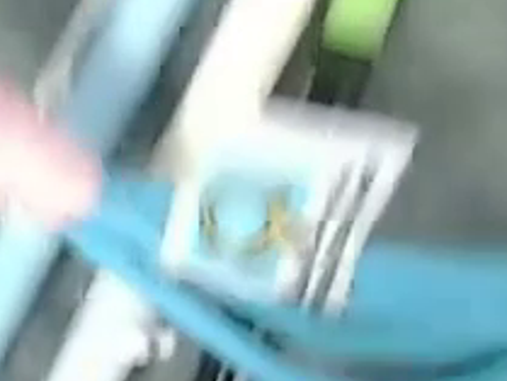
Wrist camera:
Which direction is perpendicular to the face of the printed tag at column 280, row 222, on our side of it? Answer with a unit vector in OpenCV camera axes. [0.25, -0.23, -0.94]
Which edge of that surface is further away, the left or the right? Right
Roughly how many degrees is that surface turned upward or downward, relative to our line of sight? Up by 12°
